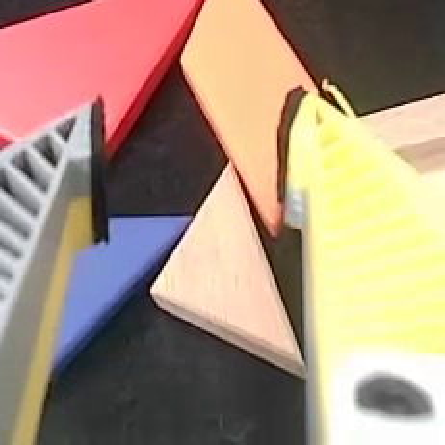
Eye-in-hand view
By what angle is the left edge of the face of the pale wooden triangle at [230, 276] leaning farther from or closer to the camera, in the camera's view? 3 degrees farther from the camera
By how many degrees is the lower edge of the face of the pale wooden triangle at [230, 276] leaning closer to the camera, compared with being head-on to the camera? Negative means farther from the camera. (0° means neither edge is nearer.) 16
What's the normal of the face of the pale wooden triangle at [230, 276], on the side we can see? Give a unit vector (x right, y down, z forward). x=-0.05, y=-0.33, z=-0.94
